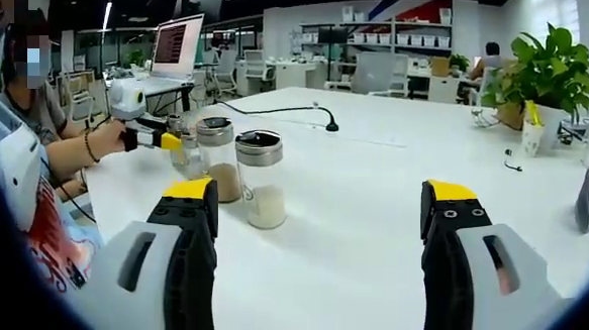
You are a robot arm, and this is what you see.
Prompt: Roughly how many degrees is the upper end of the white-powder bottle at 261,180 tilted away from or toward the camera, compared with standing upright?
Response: Away by 1°.

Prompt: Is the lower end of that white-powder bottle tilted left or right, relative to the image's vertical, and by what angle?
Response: Right by 7°.

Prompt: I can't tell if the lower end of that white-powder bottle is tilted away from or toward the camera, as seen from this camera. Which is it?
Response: Away.

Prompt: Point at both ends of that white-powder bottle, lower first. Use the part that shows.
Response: 269,228 and 256,131

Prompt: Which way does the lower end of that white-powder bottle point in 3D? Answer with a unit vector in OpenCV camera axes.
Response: [0.03, 0.88, 0.48]

